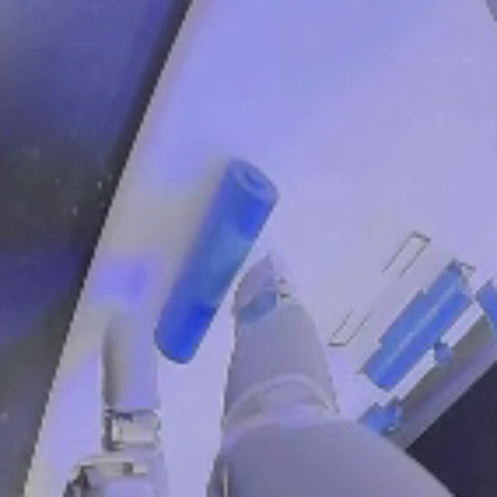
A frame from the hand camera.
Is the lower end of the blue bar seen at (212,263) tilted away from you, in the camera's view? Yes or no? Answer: Yes
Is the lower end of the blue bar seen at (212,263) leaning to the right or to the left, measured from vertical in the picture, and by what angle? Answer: Left by 27 deg
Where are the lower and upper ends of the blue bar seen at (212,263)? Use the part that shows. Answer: (166,354) and (259,172)
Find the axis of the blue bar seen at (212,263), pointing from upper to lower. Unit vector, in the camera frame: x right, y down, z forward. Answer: [-0.50, 0.73, 0.46]
